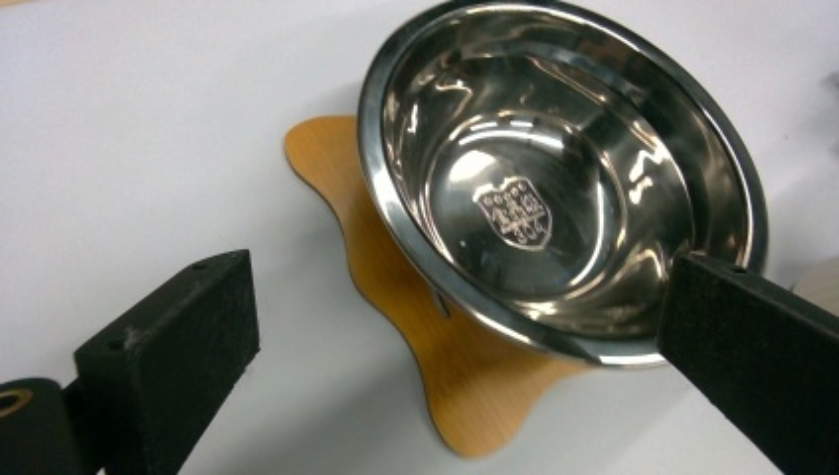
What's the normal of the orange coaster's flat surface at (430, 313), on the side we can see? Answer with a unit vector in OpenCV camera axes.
[0.19, -0.40, -0.89]
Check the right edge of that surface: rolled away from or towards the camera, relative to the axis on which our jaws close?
Away from the camera
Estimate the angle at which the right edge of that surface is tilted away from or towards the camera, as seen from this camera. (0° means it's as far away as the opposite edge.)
Away from the camera by 13 degrees
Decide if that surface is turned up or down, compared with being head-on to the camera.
Up
